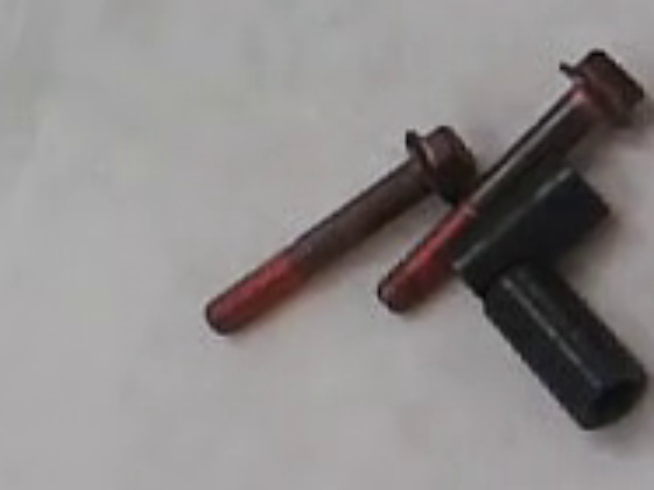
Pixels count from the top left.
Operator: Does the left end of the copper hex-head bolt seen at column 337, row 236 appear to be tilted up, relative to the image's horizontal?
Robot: no
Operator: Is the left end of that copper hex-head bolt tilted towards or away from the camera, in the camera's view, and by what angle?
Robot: away by 15°
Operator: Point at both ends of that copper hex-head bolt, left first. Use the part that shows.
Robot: column 210, row 327 and column 465, row 145
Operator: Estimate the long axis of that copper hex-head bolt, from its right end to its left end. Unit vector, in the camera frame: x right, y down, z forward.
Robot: (-0.78, 0.56, 0.26)
